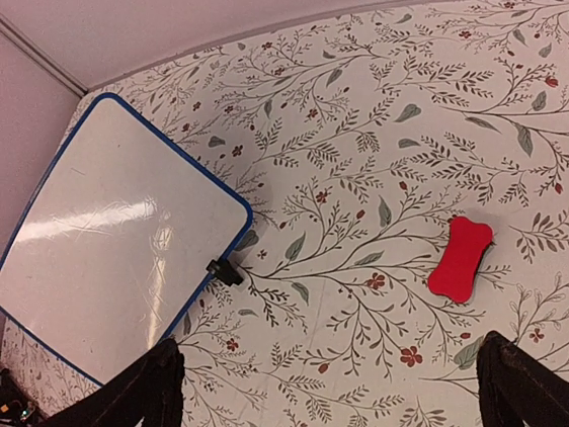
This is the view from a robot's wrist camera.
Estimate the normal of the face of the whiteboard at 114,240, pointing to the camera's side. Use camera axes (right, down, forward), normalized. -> x=0.16, y=0.16, z=-0.97
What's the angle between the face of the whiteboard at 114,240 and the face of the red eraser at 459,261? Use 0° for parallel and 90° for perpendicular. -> 46 degrees
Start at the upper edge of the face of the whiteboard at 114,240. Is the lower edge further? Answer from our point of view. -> yes
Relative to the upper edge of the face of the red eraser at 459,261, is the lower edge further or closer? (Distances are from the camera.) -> closer
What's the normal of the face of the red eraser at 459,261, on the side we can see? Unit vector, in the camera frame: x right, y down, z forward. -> x=-0.43, y=-0.33, z=-0.84
